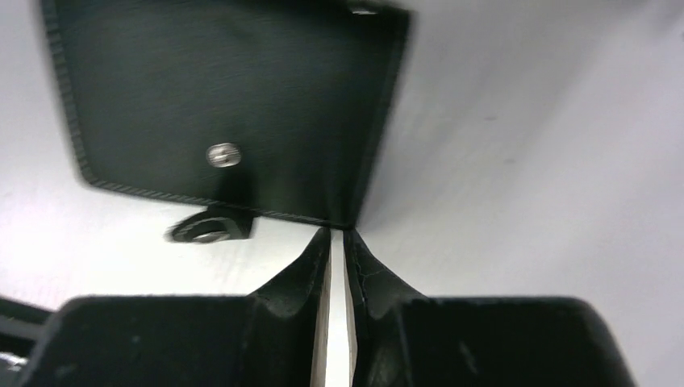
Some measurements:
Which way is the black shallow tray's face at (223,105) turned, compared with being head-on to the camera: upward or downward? Downward
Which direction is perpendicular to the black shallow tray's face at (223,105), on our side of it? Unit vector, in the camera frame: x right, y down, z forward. [0.06, 0.56, -0.83]
